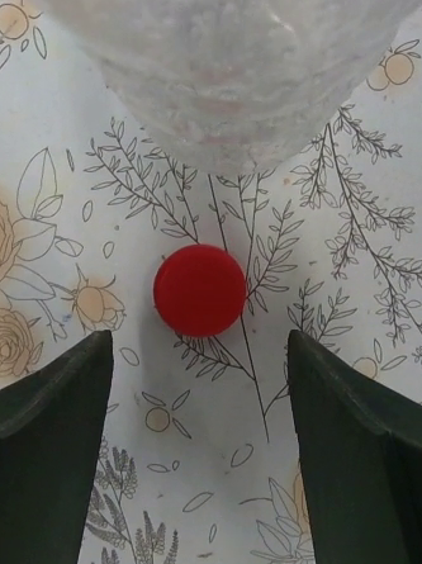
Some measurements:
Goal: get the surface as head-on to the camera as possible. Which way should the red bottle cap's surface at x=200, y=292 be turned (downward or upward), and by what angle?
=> turn it up by 5°
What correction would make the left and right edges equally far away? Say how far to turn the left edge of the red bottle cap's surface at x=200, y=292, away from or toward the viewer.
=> turn it toward the viewer by 3°
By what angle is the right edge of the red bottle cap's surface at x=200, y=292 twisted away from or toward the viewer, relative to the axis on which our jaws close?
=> toward by 2°
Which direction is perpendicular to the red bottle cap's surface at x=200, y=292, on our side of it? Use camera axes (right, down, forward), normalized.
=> [-0.03, 0.07, -1.00]
